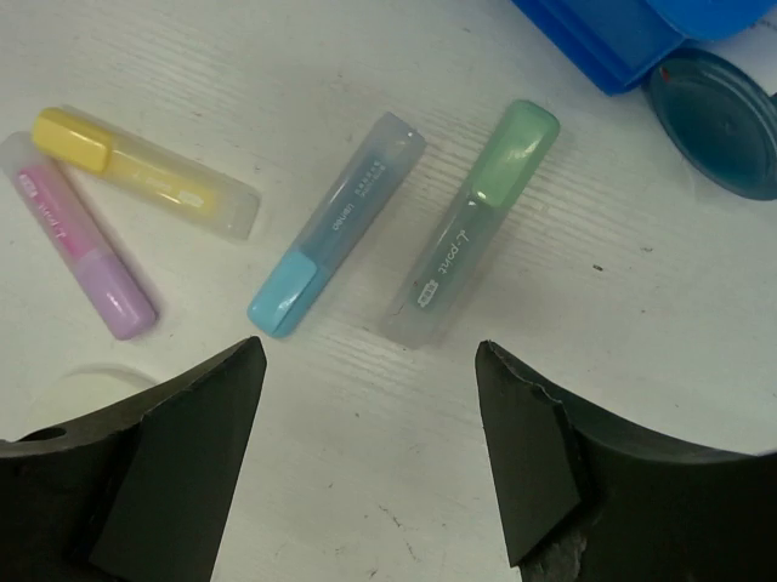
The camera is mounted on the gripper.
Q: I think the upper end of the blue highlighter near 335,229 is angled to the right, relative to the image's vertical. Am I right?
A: Yep.
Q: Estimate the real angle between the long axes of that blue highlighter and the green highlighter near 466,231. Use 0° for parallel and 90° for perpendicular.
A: 13 degrees.
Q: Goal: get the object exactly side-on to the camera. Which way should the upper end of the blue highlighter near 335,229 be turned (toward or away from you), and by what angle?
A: Turn it away from me by 7 degrees.
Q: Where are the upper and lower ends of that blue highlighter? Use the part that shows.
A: 410,126 and 261,330
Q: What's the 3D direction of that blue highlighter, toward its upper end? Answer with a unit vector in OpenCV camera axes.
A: x=0.60, y=-0.78, z=-0.15
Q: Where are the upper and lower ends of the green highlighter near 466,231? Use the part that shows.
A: 539,106 and 400,345
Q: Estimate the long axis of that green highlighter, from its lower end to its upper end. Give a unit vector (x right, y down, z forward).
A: x=0.46, y=-0.83, z=-0.32
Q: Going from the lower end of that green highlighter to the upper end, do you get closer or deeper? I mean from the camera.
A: Closer.
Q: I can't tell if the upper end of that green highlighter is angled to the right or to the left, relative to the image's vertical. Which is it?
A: To the right.
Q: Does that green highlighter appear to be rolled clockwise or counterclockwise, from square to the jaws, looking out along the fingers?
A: Clockwise.
